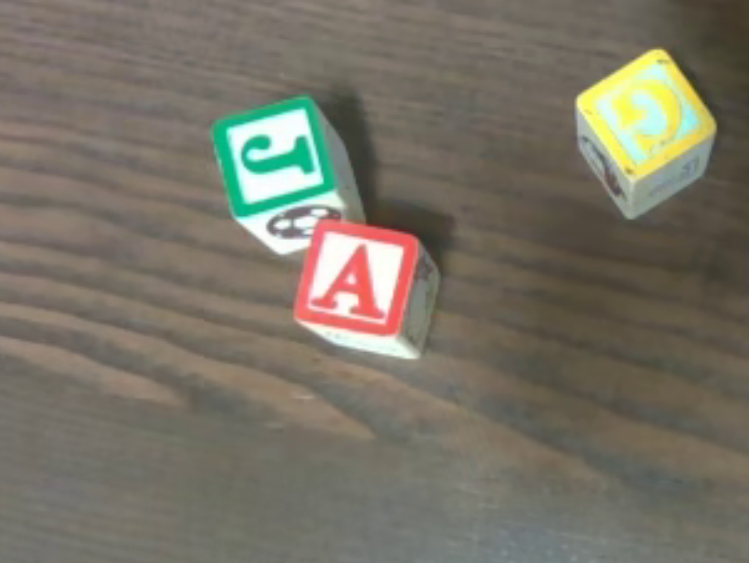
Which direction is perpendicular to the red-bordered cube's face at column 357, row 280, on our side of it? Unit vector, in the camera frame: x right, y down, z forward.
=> x=-0.26, y=-0.27, z=-0.93
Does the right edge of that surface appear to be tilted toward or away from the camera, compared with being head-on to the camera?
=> toward the camera
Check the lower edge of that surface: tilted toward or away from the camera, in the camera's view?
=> toward the camera
